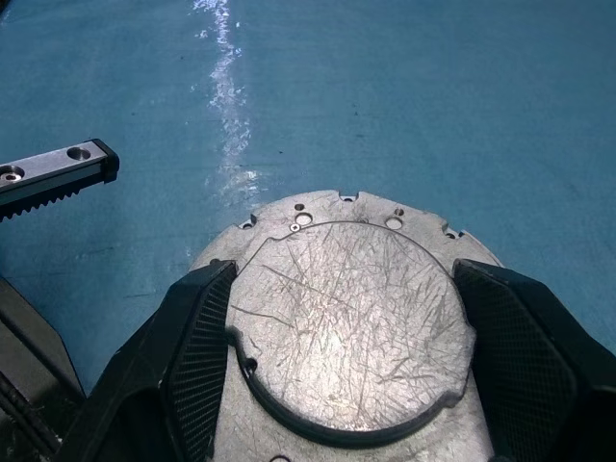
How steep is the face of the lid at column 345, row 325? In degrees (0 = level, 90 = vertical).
7 deg
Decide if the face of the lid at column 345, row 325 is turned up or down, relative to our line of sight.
up
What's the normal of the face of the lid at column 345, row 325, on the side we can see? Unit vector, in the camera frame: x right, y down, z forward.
[-0.02, -0.63, -0.77]
